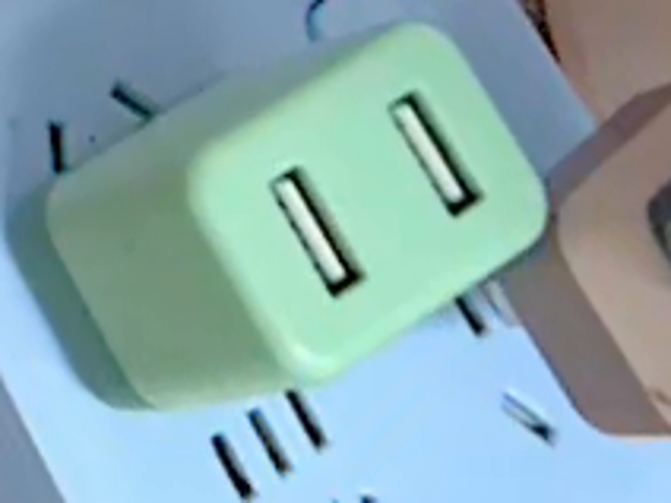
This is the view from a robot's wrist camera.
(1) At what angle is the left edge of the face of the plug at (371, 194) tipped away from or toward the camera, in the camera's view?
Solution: Toward by 34°
